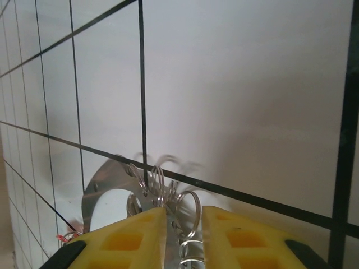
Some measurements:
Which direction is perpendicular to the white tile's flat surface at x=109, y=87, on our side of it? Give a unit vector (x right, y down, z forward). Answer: x=-0.70, y=0.10, z=-0.71
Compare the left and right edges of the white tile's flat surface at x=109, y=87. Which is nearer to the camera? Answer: the right edge
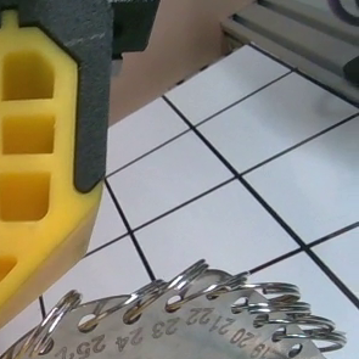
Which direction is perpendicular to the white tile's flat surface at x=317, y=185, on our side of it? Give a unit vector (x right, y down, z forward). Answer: x=-0.34, y=-0.71, z=-0.61
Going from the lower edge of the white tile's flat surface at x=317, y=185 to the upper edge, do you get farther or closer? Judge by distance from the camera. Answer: farther
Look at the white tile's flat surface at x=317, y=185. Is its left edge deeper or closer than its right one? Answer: deeper
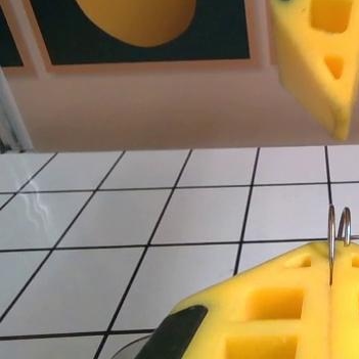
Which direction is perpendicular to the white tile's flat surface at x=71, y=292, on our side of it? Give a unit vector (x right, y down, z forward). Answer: x=-0.19, y=-0.81, z=-0.56
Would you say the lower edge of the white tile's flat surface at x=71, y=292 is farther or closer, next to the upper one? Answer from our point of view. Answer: closer
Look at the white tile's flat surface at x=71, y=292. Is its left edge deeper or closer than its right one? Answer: deeper
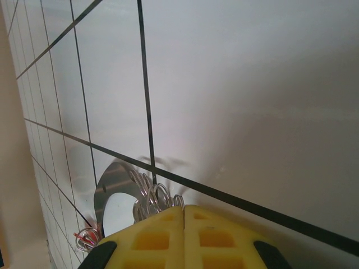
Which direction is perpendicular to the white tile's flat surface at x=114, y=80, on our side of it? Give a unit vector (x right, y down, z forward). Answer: x=-0.76, y=0.17, z=-0.63
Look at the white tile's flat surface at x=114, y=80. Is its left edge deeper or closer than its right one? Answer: deeper
